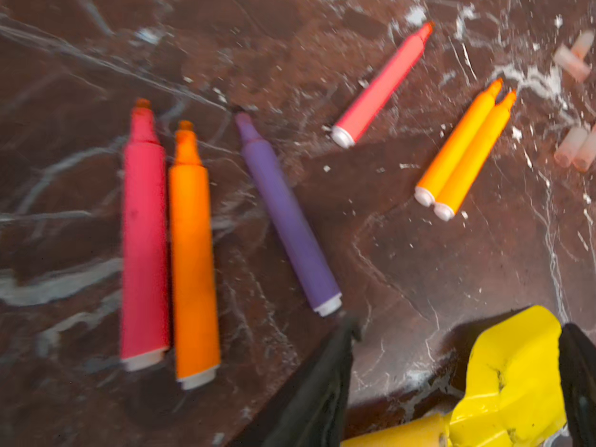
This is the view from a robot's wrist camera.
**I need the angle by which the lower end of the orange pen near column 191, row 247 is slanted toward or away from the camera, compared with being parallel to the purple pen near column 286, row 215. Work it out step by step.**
Ends: lower column 198, row 386; upper column 185, row 120
Axis, upper to lower (right, down, forward): x=0.16, y=0.97, z=-0.18
Other ends: lower column 333, row 312; upper column 237, row 112
Other axis, upper to lower: x=0.44, y=0.88, z=-0.16
Result: away from the camera by 3°

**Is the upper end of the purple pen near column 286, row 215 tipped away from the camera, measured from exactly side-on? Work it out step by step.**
Ends: upper column 237, row 112; lower column 333, row 312
Axis, lower to upper (right, down, forward): x=-0.44, y=-0.88, z=0.16
Result: yes

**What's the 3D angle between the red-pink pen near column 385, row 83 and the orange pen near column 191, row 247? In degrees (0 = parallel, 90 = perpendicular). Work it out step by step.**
Ends: upper column 432, row 22; lower column 338, row 144
Axis, lower to upper (right, down, forward): x=0.57, y=-0.81, z=0.09
Other ends: upper column 185, row 120; lower column 198, row 386
Other axis, lower to upper: x=-0.16, y=-0.97, z=0.18
Result: 44°

